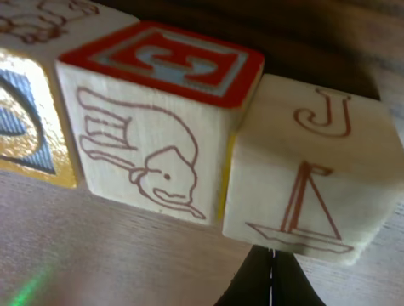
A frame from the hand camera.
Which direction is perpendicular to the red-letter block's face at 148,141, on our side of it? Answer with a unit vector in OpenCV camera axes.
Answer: x=-0.35, y=0.56, z=-0.75
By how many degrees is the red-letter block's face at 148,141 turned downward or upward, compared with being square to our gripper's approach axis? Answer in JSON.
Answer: {"direction": "down", "degrees": 10}
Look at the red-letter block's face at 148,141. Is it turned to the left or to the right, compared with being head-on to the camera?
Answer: left
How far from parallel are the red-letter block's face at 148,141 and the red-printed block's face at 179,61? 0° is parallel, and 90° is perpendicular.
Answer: 87 degrees
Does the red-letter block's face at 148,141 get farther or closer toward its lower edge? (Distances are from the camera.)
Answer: farther
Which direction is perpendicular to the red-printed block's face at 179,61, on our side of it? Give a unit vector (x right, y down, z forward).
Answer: x=0.07, y=-0.75, z=-0.66
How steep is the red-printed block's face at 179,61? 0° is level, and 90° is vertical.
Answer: 89 degrees
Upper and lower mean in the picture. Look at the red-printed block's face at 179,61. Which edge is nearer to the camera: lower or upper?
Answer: the lower edge
